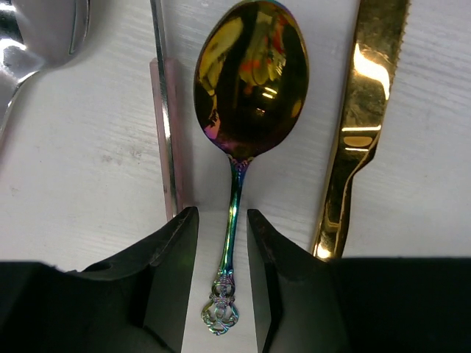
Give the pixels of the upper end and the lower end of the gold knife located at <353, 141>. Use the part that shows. <389, 0> and <322, 259>
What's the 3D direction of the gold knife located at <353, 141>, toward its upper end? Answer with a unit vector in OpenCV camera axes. [0.04, -0.87, -0.49]
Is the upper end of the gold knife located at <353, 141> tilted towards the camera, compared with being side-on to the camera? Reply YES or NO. YES
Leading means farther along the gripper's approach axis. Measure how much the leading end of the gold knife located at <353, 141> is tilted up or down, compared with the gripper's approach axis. 69 deg up
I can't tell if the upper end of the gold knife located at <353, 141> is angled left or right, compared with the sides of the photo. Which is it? right
